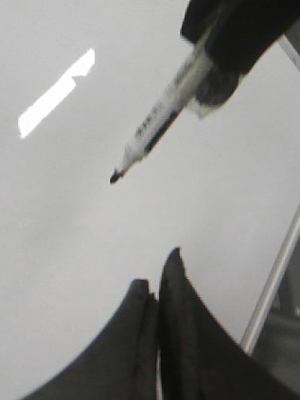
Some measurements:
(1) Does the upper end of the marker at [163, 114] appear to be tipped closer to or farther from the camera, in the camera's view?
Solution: closer to the camera
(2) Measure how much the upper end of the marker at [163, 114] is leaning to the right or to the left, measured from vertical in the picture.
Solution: 36 deg to the right
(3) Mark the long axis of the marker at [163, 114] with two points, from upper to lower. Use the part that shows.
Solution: [217, 40] and [112, 183]
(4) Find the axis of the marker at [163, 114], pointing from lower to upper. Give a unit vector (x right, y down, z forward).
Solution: [0.55, -0.67, -0.50]
